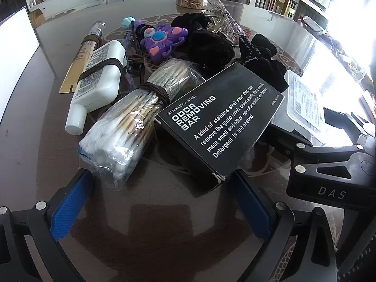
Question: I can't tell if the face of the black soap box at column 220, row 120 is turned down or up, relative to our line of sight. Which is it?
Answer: Up.

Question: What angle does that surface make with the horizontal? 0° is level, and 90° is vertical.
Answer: 4°.

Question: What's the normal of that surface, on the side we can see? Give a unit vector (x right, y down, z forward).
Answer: (0.13, -0.45, -0.88)

